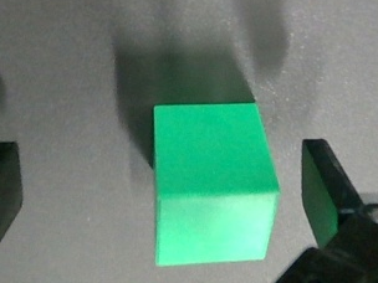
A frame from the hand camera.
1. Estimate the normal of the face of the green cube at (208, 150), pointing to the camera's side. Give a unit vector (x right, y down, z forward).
x=0.05, y=-0.57, z=-0.82
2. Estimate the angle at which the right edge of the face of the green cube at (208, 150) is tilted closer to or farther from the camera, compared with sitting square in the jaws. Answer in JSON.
{"direction": "farther", "degrees": 4}
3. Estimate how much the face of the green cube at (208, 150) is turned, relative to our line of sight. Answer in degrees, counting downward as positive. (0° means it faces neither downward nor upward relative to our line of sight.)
-34
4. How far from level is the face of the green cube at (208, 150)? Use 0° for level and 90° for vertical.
84 degrees.
